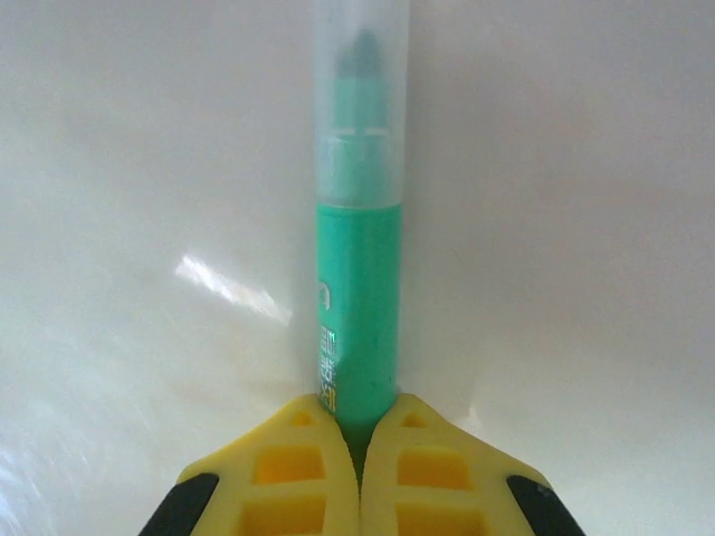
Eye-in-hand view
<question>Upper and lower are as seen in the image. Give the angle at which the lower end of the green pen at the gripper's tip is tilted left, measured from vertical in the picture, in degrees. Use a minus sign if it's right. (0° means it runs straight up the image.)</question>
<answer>0</answer>
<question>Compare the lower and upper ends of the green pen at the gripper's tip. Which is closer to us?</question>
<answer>upper</answer>
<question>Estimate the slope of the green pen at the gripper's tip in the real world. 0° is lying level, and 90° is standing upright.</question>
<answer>8 deg</answer>
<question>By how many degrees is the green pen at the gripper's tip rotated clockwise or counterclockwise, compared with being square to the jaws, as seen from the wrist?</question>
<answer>0 deg</answer>
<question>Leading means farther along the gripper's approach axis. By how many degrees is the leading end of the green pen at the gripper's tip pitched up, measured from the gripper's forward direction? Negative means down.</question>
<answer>74</answer>
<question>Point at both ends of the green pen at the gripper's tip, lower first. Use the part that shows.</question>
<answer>(360,478) and (360,0)</answer>
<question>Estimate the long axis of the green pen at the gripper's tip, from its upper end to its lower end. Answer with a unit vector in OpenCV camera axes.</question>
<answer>(0.00, 0.98, 0.19)</answer>
